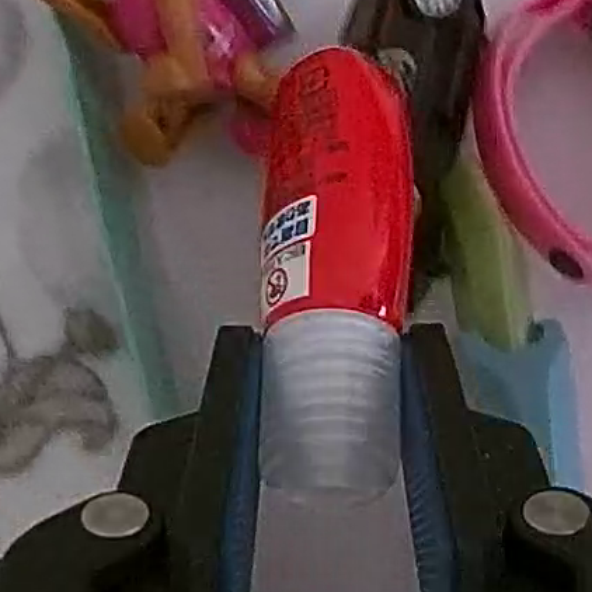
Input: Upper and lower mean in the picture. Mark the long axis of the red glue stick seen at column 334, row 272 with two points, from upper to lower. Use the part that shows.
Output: column 344, row 47 and column 322, row 496
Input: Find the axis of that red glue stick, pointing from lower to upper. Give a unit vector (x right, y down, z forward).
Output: [0.07, -0.92, 0.40]
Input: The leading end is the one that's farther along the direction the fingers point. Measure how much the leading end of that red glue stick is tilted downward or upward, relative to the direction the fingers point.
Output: 40 degrees upward
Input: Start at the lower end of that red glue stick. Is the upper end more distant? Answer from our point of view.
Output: yes
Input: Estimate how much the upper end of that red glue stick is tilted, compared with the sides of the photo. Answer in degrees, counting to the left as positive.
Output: -3
